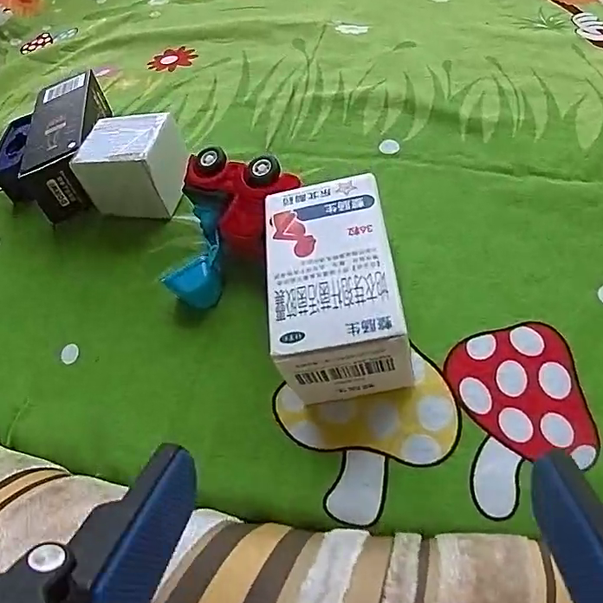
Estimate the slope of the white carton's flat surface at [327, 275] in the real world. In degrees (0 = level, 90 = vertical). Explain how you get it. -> Normal (right, down, forward): [-0.24, -0.51, -0.83]
Up: [-0.20, -0.52, -0.83]
Result: 2 deg
